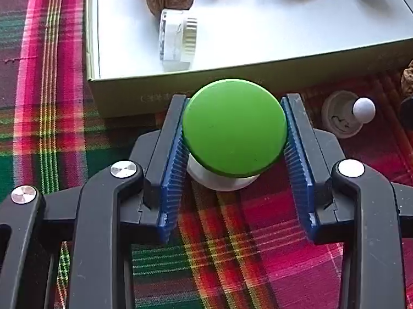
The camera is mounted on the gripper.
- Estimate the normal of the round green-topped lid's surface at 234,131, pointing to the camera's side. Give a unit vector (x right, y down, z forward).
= [0.00, -0.27, -0.96]
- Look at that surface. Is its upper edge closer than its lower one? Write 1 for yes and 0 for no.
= 0
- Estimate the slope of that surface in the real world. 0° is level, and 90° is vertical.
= 7°
